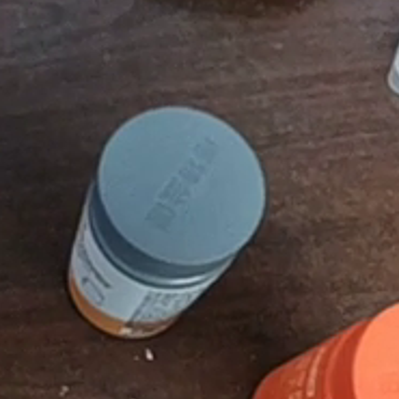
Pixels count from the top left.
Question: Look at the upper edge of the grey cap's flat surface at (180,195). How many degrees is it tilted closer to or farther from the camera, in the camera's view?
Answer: farther by 23 degrees

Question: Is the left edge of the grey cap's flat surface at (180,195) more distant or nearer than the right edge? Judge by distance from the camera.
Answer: nearer

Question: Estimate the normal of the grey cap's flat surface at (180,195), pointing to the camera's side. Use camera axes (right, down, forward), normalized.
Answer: [0.24, -0.38, -0.89]

